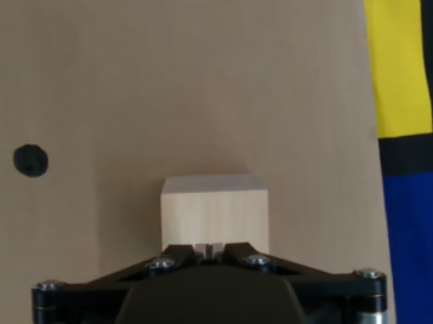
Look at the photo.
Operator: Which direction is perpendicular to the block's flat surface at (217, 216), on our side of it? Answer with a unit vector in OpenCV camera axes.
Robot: (0.01, -0.01, -1.00)
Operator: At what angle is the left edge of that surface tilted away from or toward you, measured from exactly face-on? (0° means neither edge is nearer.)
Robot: 1 degree toward.
